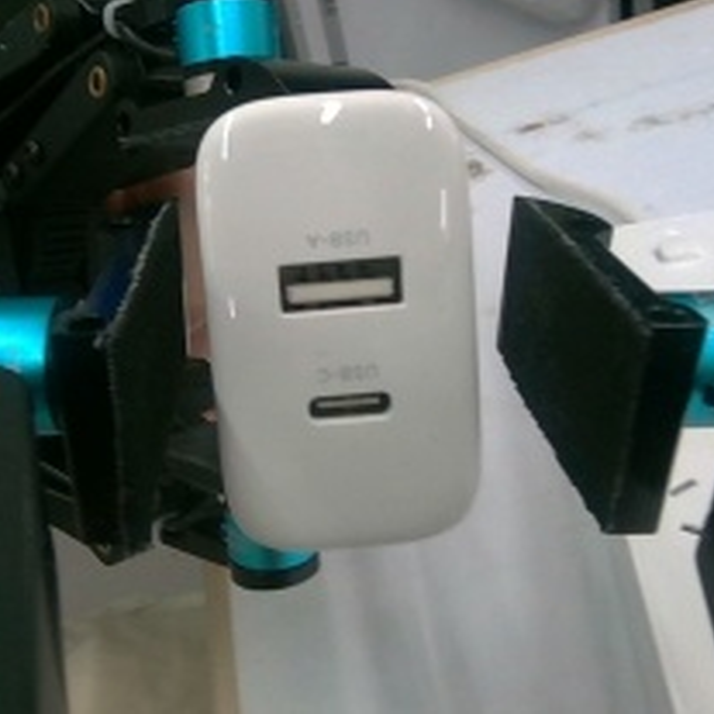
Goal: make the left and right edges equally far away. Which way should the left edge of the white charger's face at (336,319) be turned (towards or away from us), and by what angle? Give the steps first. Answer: Normal (right, down, forward): x=0.12, y=0.16, z=-0.98
Result: turn it 5 deg away from us
